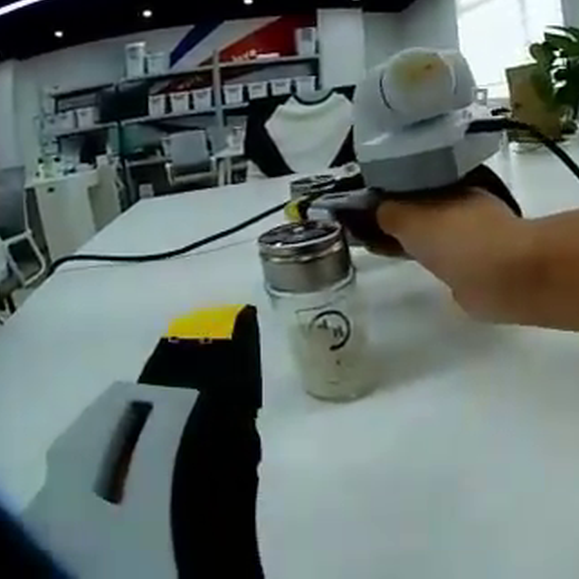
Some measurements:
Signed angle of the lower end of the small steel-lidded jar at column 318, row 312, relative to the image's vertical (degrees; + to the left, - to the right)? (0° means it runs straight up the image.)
-16
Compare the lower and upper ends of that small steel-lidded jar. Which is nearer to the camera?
The upper end.
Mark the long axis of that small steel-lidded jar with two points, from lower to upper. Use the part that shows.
column 347, row 400 and column 296, row 222
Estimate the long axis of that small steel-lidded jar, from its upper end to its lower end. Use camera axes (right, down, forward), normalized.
x=0.22, y=0.91, z=0.34
